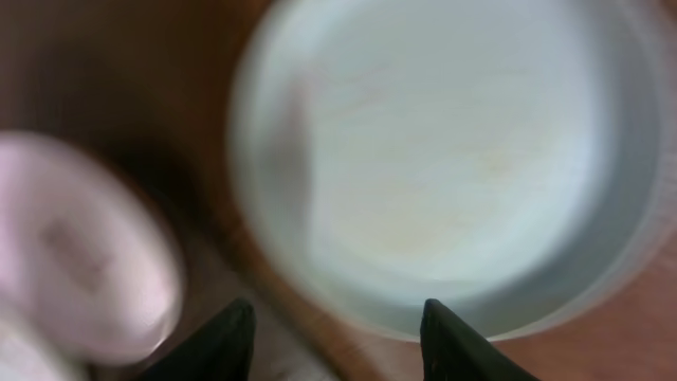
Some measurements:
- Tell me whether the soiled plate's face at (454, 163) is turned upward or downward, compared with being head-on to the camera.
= Down.
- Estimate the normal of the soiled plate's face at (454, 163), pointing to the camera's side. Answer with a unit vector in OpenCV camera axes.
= [-0.33, 0.28, -0.90]
